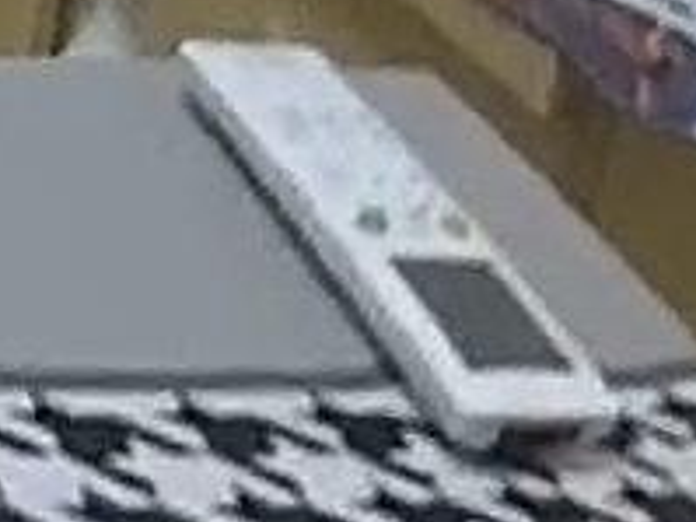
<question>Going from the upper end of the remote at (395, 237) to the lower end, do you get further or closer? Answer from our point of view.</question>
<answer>Closer.</answer>
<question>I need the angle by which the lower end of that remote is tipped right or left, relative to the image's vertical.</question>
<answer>40° right.</answer>
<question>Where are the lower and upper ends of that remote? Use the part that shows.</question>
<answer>(573, 462) and (205, 21)</answer>
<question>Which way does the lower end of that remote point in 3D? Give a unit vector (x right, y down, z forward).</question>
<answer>(0.43, 0.49, -0.75)</answer>
